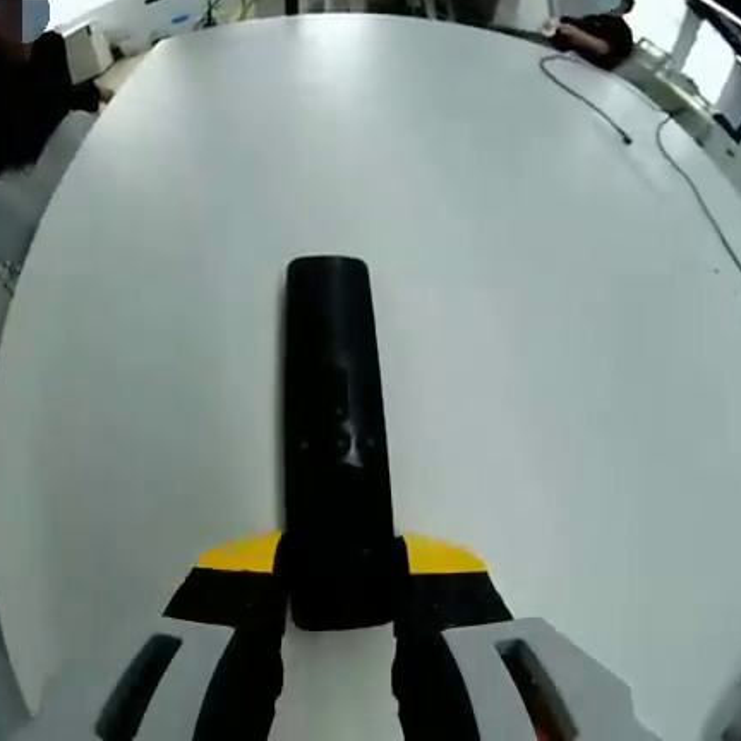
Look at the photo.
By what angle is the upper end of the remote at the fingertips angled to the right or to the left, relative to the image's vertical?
2 degrees left
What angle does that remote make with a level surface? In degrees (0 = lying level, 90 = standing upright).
3 degrees
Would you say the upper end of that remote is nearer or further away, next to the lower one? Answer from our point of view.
Further away
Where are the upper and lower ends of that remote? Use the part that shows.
<331, 256> and <341, 628>
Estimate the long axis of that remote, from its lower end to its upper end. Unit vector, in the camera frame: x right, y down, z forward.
[-0.07, -0.91, 0.42]
